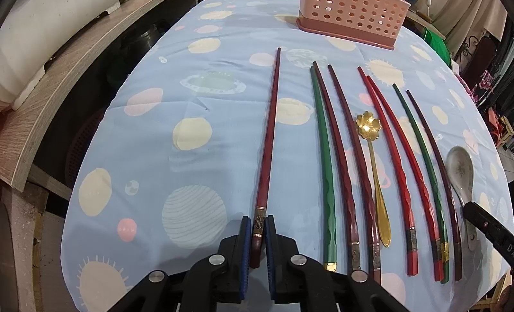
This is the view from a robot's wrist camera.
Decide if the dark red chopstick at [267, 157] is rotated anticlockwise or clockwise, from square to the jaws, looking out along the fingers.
clockwise
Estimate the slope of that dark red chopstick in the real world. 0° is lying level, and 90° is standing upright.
0°
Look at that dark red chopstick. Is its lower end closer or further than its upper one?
closer
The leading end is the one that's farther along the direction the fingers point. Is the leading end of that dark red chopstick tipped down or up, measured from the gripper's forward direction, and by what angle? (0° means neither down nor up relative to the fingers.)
up by 49°
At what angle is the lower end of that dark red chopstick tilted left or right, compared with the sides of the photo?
left by 7°
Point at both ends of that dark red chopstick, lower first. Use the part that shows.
[253, 268] and [279, 47]
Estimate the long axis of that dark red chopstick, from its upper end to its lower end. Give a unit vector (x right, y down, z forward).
(-0.13, 0.86, -0.49)
